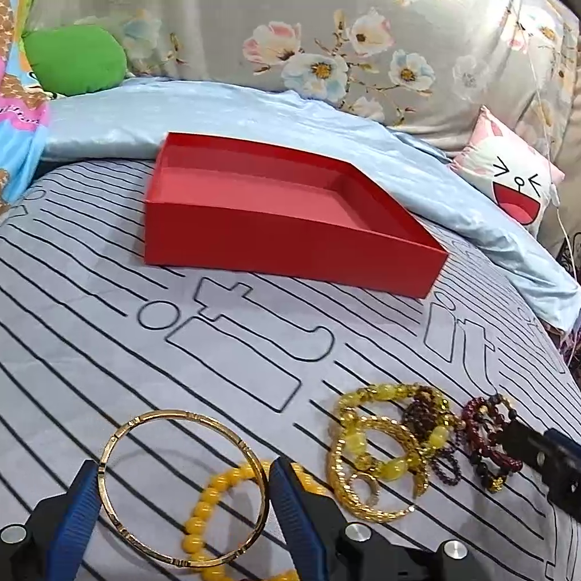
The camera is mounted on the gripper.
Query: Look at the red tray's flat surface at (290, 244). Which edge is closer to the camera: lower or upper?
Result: upper
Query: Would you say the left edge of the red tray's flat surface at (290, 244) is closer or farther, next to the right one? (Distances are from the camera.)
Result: closer
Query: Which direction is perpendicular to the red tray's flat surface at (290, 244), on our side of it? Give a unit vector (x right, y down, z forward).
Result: [0.18, 0.64, -0.75]
